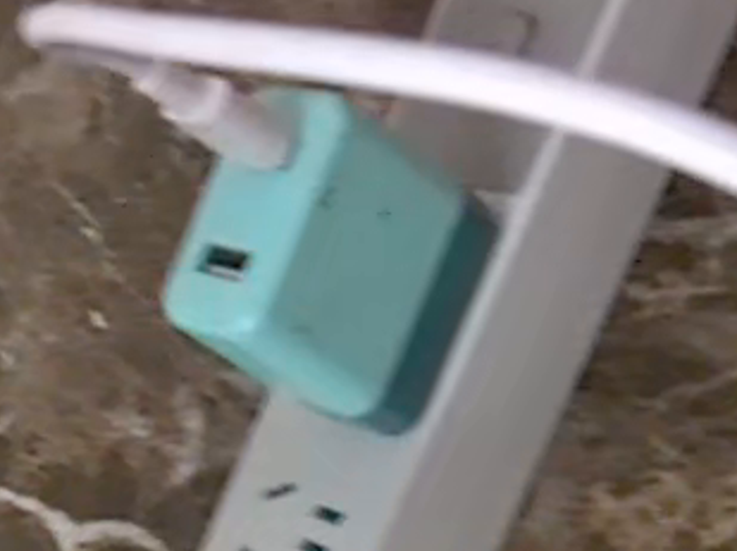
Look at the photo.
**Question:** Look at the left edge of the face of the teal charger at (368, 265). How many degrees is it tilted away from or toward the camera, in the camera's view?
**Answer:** 42° toward

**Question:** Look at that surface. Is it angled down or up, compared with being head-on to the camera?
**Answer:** down

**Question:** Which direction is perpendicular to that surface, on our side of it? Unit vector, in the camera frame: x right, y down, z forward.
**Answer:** [0.66, 0.17, -0.73]

